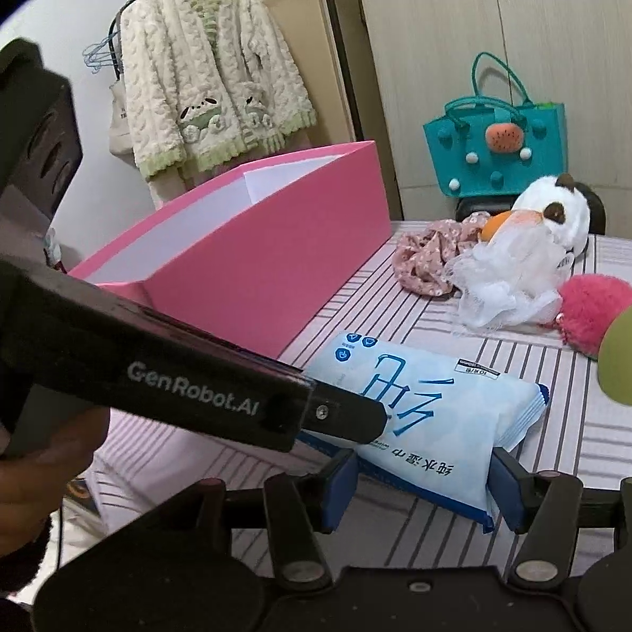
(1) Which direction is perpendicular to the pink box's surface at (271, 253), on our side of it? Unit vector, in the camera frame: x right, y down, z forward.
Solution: x=0.80, y=0.08, z=-0.59
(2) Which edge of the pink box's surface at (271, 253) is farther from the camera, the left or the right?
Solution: Right.
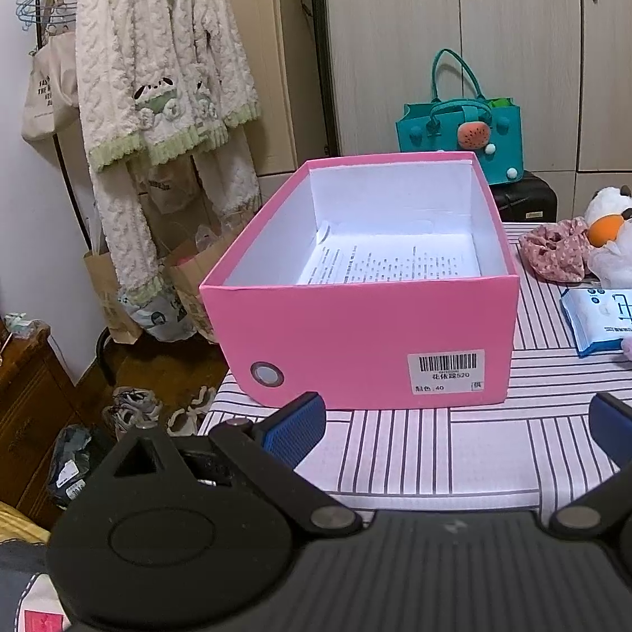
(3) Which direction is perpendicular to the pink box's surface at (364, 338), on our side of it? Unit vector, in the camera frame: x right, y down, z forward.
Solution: x=-0.23, y=0.60, z=-0.77
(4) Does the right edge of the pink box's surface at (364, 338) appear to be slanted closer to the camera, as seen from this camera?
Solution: Yes.
